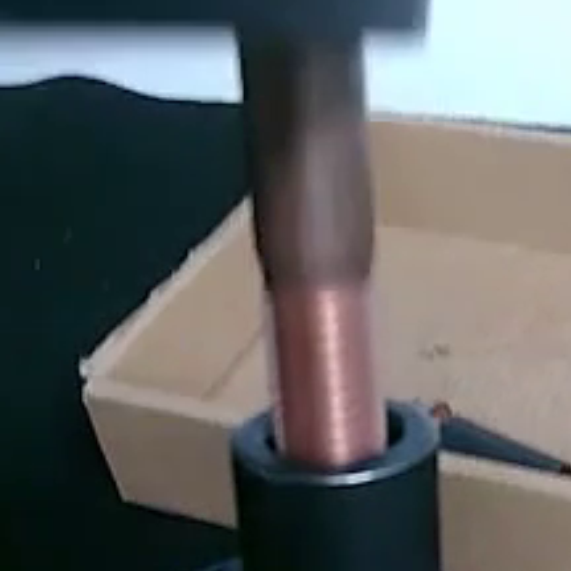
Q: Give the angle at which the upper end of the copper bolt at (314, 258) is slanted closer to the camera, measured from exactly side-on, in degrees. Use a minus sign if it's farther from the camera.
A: 18
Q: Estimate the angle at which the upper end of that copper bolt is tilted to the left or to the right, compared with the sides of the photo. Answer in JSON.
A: {"direction": "left", "degrees": 5}
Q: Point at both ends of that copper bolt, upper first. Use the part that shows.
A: (296, 40) and (332, 465)
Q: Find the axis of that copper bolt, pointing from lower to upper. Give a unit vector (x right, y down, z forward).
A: x=-0.08, y=-0.94, z=-0.32
